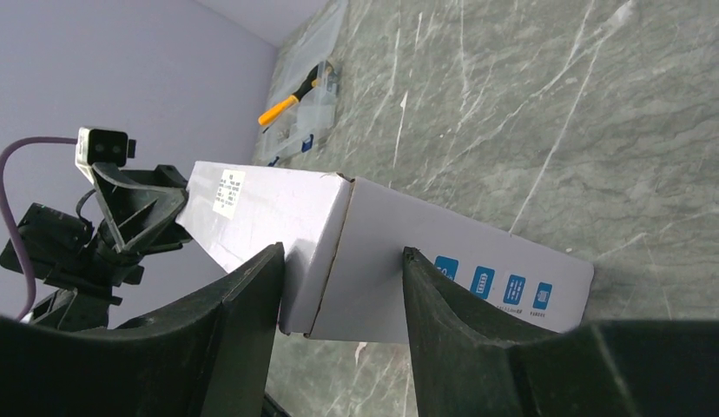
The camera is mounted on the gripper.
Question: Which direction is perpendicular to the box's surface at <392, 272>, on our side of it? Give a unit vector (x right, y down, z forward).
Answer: [0.56, 0.12, -0.82]

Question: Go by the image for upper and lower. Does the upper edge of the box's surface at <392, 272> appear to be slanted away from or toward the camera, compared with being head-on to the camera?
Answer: Toward the camera.

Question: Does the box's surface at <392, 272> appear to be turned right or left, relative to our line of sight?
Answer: Right.

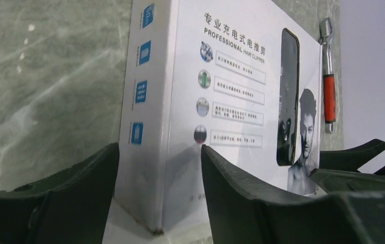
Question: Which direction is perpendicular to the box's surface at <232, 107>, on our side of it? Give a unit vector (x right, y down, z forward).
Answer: [0.70, 0.00, -0.72]

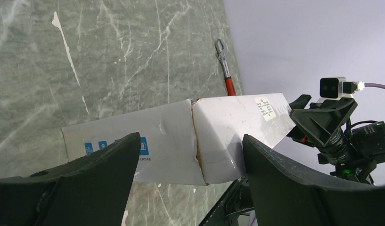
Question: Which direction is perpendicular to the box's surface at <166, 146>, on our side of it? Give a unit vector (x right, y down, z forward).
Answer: [-0.59, 0.11, -0.80]

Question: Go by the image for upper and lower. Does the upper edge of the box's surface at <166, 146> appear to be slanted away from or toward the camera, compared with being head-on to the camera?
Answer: Toward the camera.

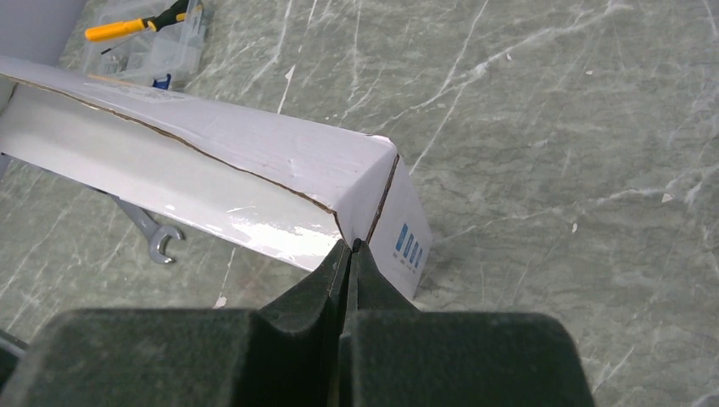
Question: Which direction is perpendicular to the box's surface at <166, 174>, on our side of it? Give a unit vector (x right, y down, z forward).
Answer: [-0.28, -0.26, -0.93]

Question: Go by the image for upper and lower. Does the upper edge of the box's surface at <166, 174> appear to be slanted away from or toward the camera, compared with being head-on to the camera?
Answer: Away from the camera.

